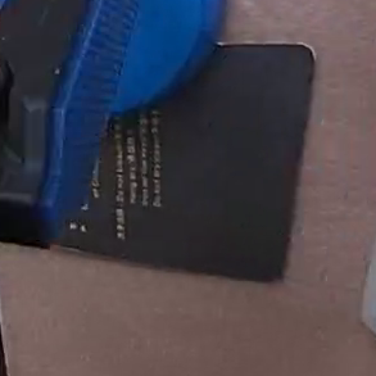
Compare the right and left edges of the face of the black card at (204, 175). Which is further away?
Left
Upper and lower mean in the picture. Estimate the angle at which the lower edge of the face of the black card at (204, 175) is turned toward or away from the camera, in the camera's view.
Away by 16°
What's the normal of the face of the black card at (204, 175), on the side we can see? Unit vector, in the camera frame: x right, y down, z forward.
[-0.44, 0.26, -0.86]
